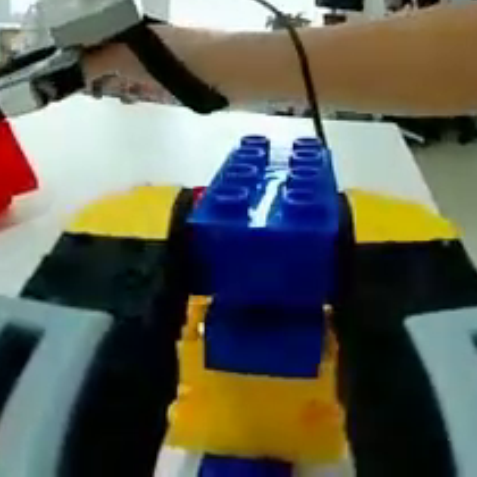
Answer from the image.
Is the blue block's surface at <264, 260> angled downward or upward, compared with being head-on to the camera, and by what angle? 37° downward
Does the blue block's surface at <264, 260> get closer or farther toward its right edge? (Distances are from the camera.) closer
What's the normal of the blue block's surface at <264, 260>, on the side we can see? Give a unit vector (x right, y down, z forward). x=-0.18, y=0.56, z=-0.81
